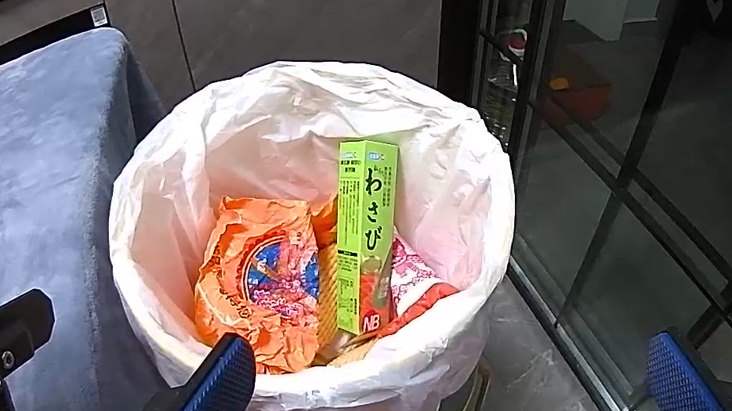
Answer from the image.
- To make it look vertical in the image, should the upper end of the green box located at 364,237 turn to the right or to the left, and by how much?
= turn it 1° left
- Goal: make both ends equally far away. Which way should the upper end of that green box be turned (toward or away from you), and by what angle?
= turn it 5° away from me
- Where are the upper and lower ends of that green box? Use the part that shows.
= 367,140 and 363,334
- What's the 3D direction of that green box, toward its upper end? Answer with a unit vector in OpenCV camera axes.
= x=0.02, y=-1.00, z=-0.02
